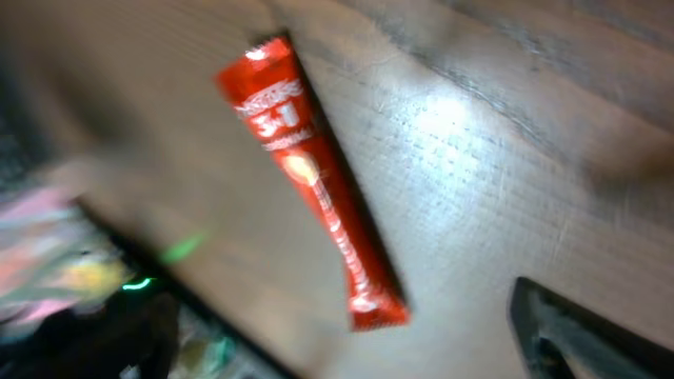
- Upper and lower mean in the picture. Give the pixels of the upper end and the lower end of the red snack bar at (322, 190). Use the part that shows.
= (248, 51) and (396, 328)
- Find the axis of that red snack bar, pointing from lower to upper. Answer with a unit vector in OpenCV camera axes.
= x=-0.43, y=-0.83, z=-0.37
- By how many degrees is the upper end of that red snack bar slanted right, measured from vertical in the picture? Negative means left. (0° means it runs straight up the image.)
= -28
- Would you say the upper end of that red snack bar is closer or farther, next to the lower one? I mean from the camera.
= closer
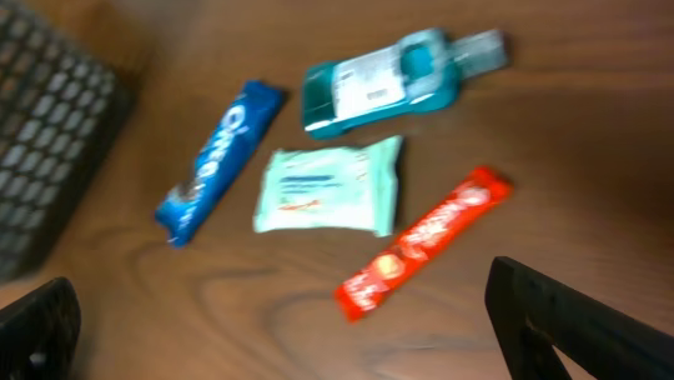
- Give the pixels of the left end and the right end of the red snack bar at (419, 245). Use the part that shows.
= (342, 311) and (500, 176)
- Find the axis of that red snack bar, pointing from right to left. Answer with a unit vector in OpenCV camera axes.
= x=-0.72, y=0.68, z=0.12
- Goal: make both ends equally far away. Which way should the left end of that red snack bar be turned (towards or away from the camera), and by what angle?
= turn it towards the camera by 4°
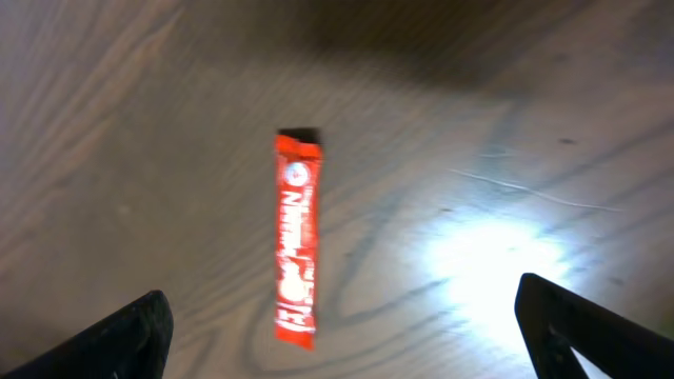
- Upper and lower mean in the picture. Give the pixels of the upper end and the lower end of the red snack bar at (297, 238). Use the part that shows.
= (299, 135) and (294, 349)
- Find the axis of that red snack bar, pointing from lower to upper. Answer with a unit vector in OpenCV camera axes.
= x=0.06, y=-0.96, z=-0.29
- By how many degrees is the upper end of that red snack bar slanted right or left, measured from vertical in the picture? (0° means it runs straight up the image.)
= right by 1°
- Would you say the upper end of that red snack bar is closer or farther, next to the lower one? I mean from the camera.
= closer
